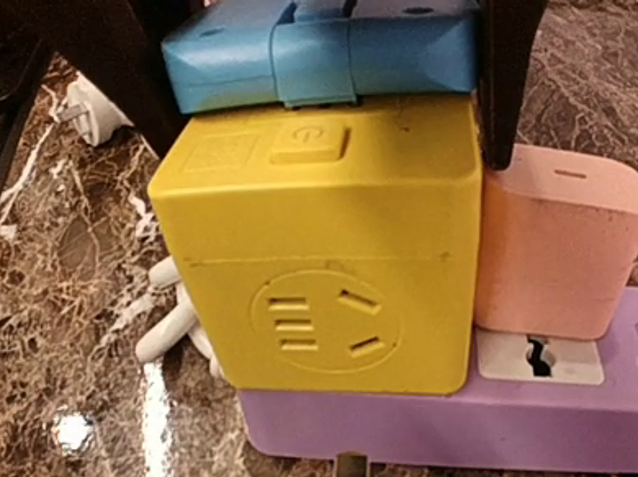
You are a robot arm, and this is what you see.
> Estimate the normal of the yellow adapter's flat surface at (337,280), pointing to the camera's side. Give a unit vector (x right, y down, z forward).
(-0.10, 0.61, -0.79)
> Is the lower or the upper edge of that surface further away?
lower
